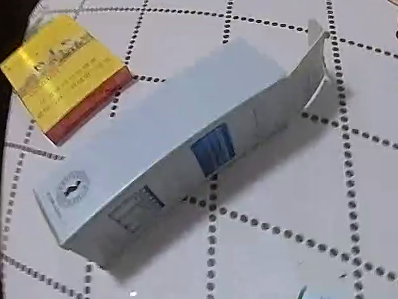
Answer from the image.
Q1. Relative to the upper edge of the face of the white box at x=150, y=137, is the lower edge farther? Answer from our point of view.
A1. no

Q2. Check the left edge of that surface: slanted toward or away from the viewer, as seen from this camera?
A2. away

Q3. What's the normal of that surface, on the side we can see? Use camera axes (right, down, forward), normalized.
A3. [-0.25, -0.51, -0.83]

